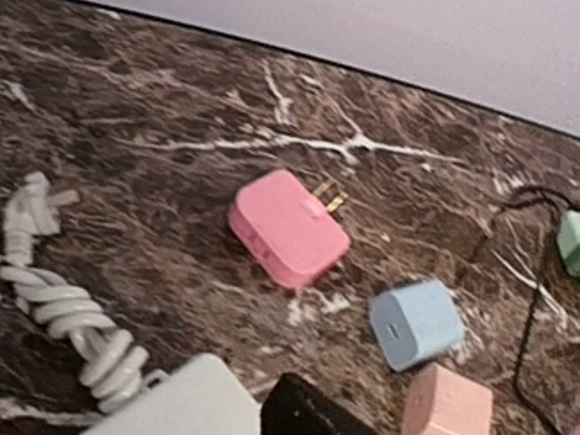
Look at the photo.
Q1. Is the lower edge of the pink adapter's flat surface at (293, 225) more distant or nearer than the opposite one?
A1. nearer

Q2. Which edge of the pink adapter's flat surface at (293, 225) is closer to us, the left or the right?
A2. left

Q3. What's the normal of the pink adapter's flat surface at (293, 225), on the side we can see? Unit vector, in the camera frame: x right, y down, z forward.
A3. x=0.42, y=-0.58, z=-0.70

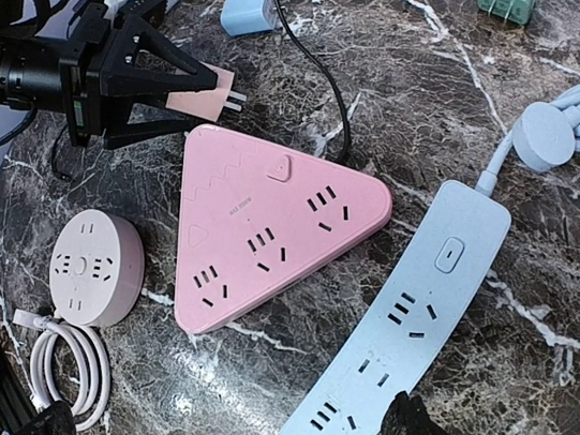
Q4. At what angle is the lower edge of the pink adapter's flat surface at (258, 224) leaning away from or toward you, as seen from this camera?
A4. 5 degrees toward

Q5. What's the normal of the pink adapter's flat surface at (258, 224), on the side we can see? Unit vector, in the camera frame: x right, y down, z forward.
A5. x=-0.25, y=-0.11, z=-0.96

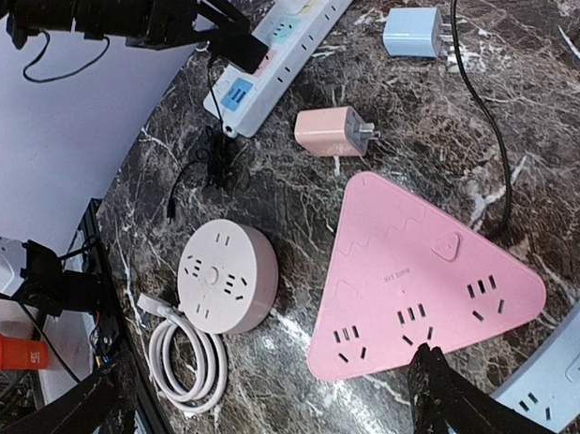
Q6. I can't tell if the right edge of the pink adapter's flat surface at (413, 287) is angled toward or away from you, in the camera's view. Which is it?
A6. toward

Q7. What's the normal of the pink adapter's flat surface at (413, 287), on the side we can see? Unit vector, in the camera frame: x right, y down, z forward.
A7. x=-0.51, y=-0.06, z=-0.86

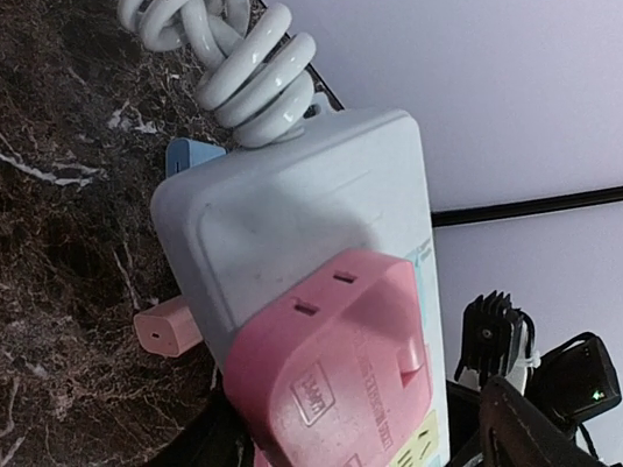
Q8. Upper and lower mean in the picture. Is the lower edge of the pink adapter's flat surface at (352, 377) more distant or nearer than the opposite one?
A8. more distant

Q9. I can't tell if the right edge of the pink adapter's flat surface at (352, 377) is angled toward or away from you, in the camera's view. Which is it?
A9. away

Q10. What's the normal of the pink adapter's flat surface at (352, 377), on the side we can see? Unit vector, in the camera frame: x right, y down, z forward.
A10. x=0.68, y=0.16, z=-0.72

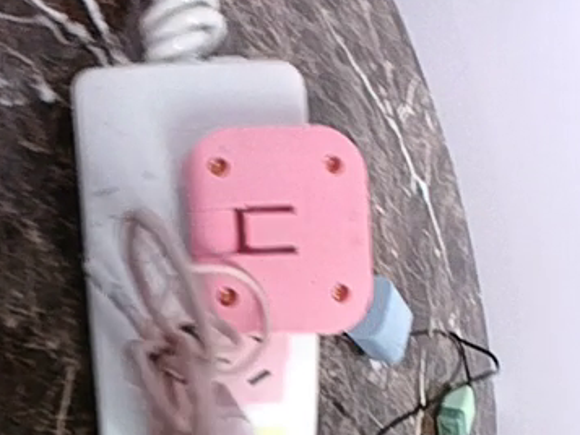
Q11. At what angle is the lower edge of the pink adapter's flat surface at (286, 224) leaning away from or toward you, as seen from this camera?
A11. 3 degrees toward

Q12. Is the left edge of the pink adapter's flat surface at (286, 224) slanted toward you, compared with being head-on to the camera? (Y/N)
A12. Y

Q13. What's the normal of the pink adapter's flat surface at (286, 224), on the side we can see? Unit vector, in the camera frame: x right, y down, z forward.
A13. x=0.17, y=-0.07, z=-0.98

